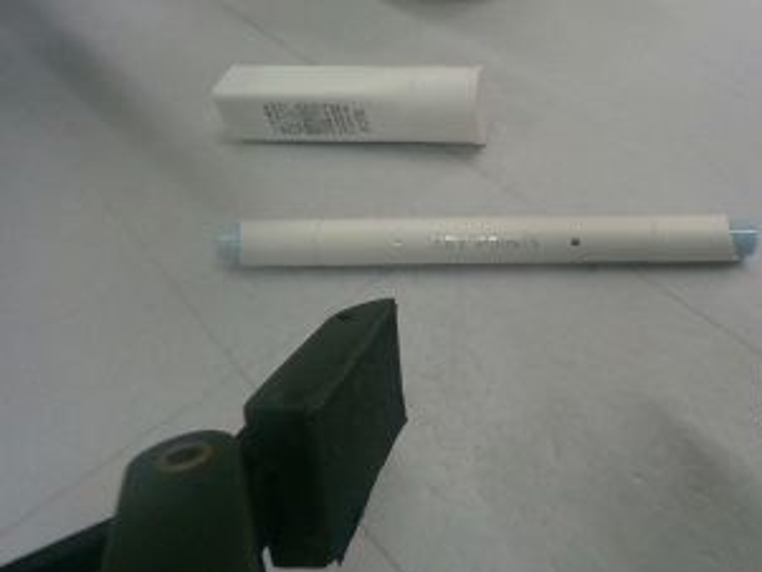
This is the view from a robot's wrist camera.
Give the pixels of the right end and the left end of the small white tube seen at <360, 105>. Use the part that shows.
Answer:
<489, 105> and <215, 104>
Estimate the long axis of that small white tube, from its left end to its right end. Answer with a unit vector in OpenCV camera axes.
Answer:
(0.94, 0.03, -0.35)
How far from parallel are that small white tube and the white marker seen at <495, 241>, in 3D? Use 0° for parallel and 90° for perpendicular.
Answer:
5°.
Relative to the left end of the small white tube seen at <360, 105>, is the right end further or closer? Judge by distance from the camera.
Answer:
Closer.
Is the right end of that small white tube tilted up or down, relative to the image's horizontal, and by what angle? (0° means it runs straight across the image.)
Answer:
0°.
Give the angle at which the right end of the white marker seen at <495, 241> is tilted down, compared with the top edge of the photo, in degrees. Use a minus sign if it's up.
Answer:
-1
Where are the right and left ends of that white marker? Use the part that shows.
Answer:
<755, 238> and <218, 245>
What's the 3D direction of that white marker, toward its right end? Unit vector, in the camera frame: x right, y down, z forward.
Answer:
(0.96, -0.01, -0.27)
